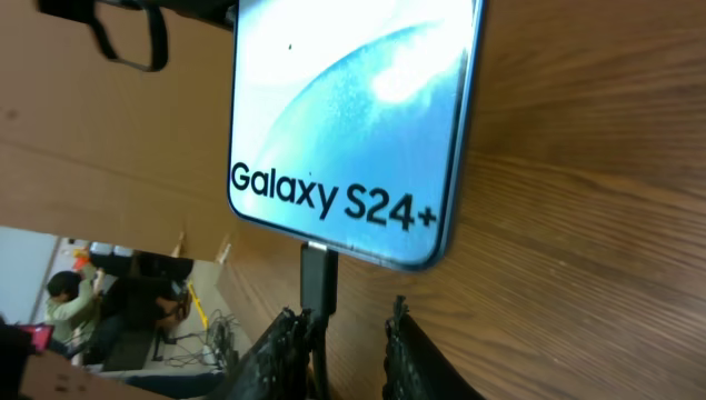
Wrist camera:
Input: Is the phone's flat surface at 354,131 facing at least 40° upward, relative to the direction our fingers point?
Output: no
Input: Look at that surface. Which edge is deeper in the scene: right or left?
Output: the left edge
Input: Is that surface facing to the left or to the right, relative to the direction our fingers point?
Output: left
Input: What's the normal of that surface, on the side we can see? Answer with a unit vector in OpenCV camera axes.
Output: (-0.53, 0.06, -0.85)
